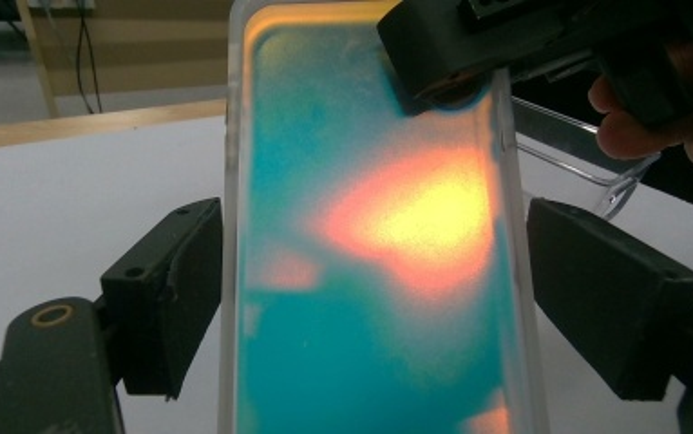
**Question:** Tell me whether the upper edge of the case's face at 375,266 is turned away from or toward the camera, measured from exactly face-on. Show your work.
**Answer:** Normal (right, down, forward): x=0.03, y=-0.31, z=-0.95
Result: away

